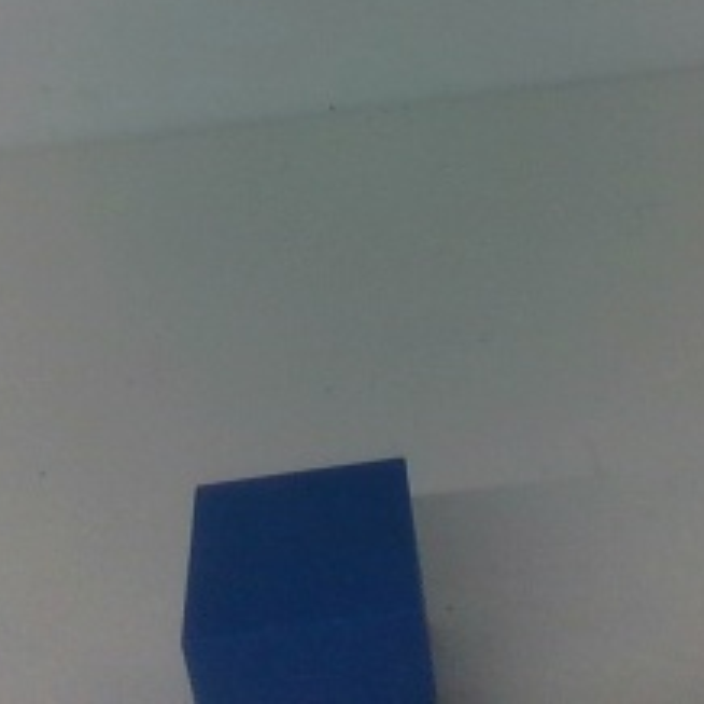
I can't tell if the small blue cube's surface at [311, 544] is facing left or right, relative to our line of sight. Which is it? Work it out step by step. Normal (right, down, forward): x=-0.13, y=-0.80, z=-0.59
Result: left
